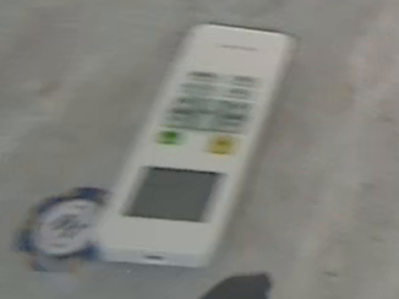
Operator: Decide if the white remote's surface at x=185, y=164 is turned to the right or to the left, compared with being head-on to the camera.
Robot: left
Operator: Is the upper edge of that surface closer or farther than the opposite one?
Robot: farther
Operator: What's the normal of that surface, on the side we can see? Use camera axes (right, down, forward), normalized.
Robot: (-0.21, -0.50, -0.84)
